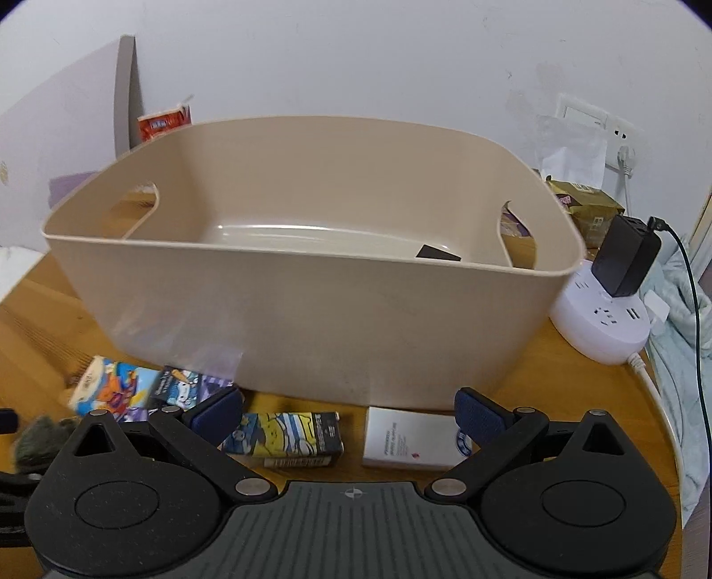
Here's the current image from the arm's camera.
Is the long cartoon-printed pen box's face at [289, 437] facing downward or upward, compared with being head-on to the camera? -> Up
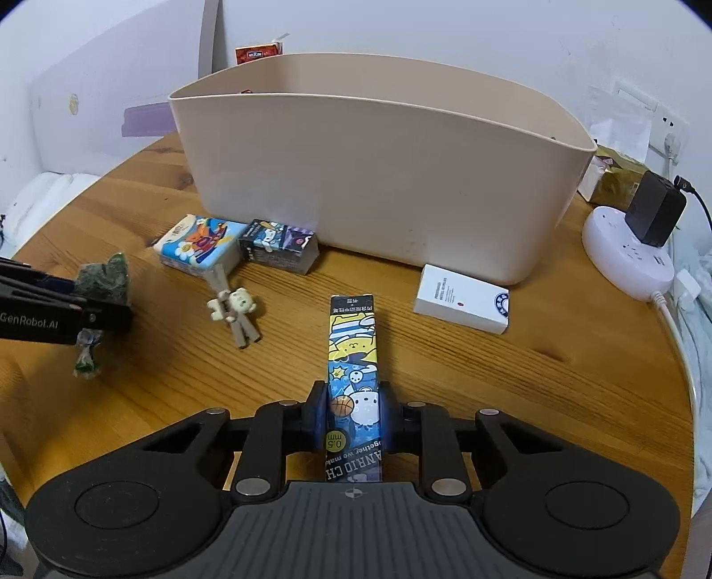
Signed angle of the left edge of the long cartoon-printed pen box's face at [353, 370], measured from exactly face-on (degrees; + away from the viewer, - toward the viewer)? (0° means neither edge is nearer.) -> 5
